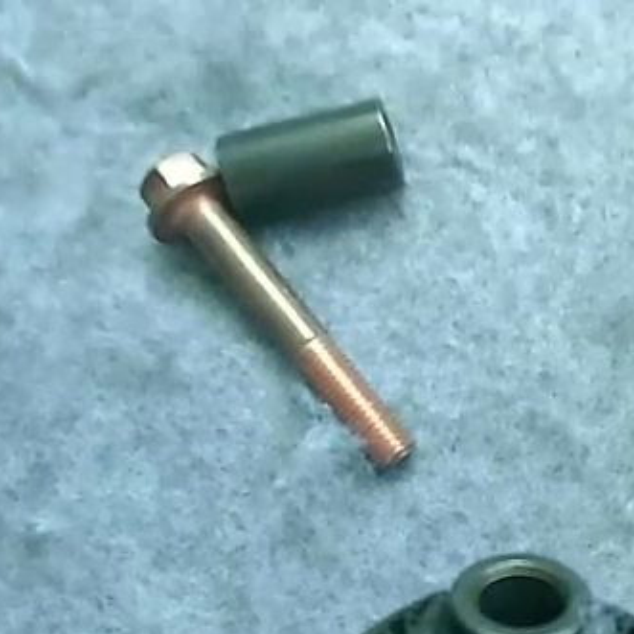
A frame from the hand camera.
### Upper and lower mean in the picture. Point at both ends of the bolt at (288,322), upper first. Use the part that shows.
(155,165) and (404,459)

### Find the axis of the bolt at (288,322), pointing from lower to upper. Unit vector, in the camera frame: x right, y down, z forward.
(-0.61, -0.75, 0.27)

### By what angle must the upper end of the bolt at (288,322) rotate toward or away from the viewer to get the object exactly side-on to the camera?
Turn it 17 degrees toward the viewer

